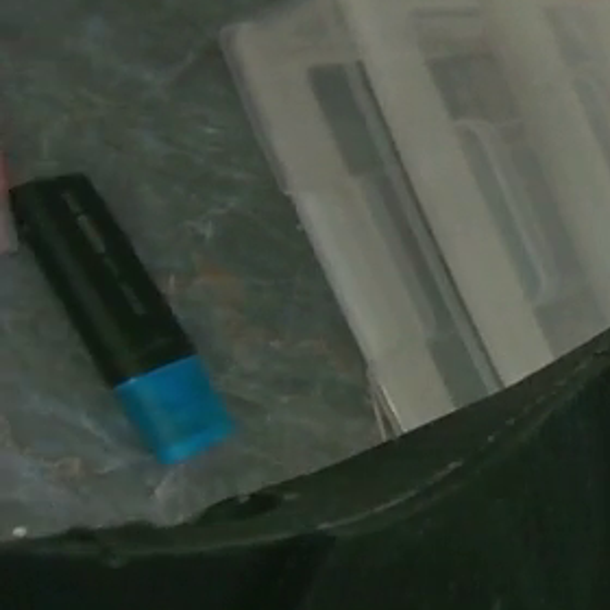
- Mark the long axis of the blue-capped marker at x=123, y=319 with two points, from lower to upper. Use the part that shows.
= x=197, y=451 and x=42, y=178
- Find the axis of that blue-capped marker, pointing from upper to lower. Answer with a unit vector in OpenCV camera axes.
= (0.42, 0.90, -0.06)
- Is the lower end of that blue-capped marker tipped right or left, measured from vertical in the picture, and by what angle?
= right by 29°
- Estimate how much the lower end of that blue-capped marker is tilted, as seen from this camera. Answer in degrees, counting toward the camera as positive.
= 6
